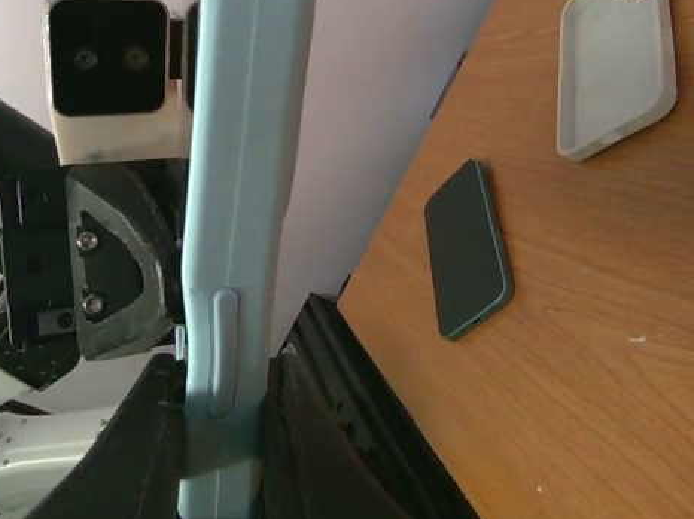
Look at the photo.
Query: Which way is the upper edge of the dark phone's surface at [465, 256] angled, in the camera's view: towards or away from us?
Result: Away from us.
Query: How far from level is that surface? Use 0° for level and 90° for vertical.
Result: 2 degrees.
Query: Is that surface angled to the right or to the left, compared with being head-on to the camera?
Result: To the left.
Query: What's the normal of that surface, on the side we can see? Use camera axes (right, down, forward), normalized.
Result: x=-0.85, y=-0.35, z=-0.39
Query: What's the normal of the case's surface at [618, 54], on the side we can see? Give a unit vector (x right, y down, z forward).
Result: x=-0.88, y=-0.35, z=-0.32
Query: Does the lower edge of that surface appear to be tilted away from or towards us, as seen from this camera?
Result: Towards us.
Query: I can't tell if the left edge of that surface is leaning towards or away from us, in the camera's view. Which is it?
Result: Away from us.
